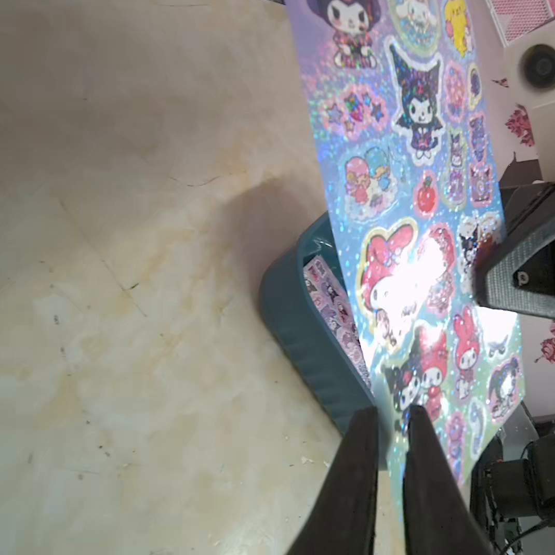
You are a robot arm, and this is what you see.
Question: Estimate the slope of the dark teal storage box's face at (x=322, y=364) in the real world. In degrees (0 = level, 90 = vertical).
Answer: 79 degrees

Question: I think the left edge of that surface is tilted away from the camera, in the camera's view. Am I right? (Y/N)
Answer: Y

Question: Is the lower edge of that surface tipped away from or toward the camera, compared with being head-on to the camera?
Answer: away

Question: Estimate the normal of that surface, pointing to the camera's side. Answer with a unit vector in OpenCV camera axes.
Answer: x=-0.62, y=0.53, z=-0.57

